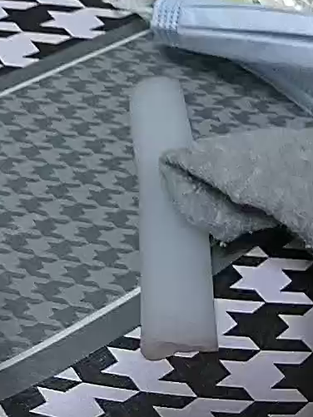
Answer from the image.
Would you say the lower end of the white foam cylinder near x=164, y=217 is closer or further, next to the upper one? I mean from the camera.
closer
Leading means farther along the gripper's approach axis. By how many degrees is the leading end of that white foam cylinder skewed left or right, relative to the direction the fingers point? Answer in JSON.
{"direction": "left", "degrees": 4}
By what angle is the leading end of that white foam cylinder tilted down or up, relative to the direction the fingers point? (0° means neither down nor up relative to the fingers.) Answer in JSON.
{"direction": "up", "degrees": 31}
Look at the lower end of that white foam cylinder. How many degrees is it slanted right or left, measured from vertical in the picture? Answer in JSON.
{"direction": "right", "degrees": 7}
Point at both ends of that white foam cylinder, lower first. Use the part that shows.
x=181, y=356 and x=145, y=78
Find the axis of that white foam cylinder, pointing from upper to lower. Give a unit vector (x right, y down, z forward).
(0.11, 0.87, -0.48)
